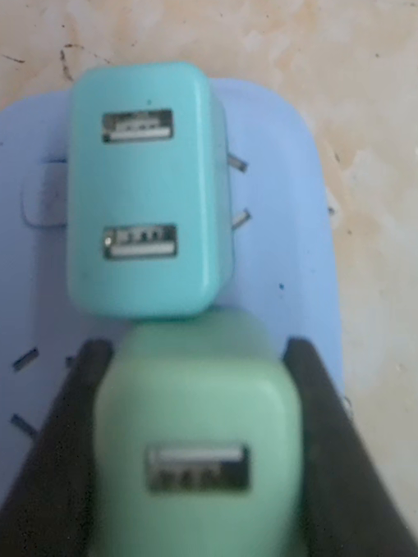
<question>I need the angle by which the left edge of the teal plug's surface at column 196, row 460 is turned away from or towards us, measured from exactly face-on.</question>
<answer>1° away</answer>
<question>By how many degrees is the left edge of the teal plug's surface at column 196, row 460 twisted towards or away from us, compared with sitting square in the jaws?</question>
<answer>2° away</answer>
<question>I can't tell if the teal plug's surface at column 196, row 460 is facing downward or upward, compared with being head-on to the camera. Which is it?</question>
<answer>down</answer>
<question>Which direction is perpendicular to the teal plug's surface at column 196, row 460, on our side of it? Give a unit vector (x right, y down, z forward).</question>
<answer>(0.00, 0.16, -0.99)</answer>
